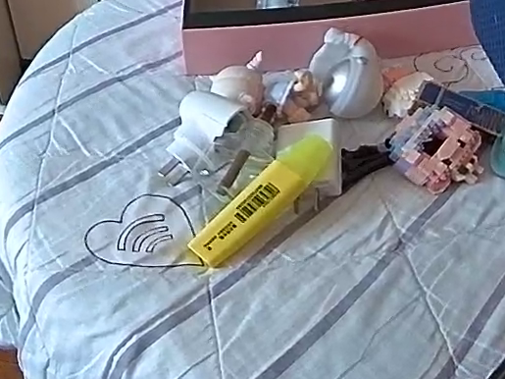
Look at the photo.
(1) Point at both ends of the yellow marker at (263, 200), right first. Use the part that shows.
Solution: (324, 138) and (199, 258)
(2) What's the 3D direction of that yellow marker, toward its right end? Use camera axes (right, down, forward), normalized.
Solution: [0.69, -0.71, 0.14]
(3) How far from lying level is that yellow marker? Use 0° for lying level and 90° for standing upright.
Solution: 20 degrees.
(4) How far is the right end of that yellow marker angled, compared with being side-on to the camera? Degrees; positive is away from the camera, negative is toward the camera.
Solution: 8
